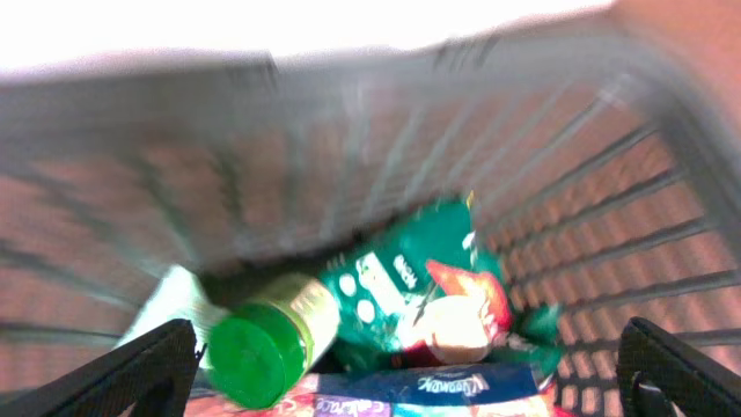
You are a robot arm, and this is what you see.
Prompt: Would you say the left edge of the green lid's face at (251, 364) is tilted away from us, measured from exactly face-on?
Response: yes

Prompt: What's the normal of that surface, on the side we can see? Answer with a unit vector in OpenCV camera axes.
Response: (-0.36, 0.00, -0.93)

